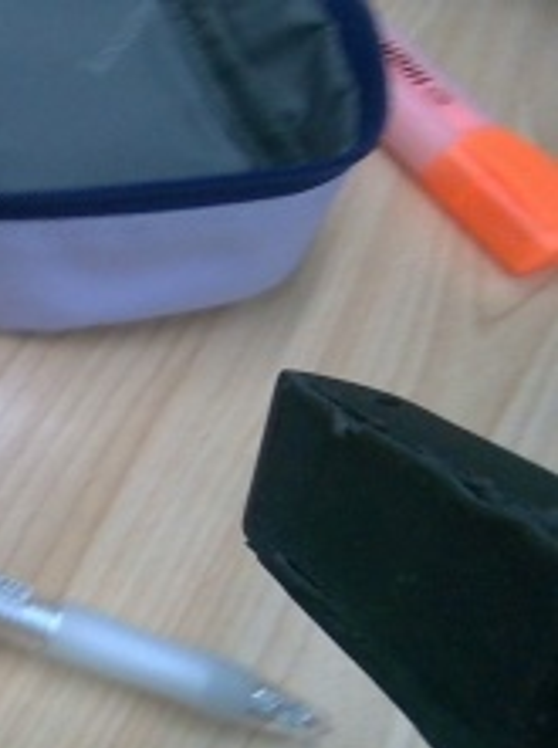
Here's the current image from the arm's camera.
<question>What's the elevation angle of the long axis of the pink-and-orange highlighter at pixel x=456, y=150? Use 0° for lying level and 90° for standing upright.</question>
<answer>4°</answer>
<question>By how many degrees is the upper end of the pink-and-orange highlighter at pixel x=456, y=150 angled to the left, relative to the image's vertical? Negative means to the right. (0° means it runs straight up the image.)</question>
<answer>35</answer>
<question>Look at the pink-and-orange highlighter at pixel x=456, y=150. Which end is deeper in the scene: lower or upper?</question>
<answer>upper</answer>
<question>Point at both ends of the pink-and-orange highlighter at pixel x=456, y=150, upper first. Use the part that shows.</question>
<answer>x=376, y=33 and x=542, y=271</answer>
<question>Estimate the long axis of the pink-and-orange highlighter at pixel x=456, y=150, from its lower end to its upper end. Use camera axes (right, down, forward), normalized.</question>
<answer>x=-0.37, y=-0.89, z=0.28</answer>
